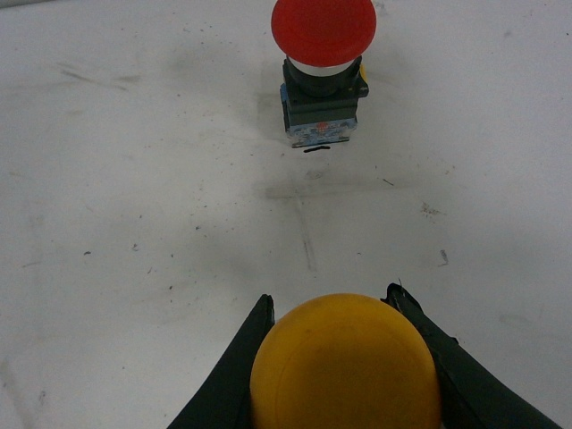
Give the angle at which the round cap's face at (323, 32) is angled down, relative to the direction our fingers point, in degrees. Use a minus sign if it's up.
-39
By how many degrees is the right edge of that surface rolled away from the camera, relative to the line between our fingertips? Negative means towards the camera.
-1
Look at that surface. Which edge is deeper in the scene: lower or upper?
upper
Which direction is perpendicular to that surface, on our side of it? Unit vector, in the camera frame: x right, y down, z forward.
x=-0.01, y=-0.17, z=-0.98
